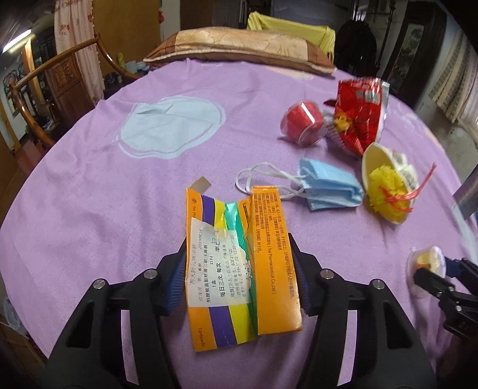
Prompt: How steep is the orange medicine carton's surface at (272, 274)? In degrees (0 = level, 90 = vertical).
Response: 14°.

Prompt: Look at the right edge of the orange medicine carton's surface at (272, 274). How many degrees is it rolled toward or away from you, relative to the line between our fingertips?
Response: 7° toward.

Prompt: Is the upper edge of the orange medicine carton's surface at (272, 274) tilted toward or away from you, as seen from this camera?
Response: Away.

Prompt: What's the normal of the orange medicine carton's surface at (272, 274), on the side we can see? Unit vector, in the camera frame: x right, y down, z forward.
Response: (-0.10, -0.70, -0.71)

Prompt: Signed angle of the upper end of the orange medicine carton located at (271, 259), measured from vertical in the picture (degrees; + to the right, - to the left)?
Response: -7

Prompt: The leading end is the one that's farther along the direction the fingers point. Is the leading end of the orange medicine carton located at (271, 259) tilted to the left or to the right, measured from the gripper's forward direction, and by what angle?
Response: 1° left.

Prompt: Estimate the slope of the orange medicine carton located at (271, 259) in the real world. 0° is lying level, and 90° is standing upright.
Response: 10°.

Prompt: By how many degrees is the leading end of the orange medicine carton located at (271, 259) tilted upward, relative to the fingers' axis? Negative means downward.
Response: 29

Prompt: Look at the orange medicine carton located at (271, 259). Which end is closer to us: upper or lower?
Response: Lower.

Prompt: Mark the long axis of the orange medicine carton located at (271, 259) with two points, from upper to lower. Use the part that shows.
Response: (261, 185) and (278, 333)

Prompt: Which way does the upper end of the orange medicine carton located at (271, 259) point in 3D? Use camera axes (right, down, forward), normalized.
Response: (-0.01, -0.71, 0.71)

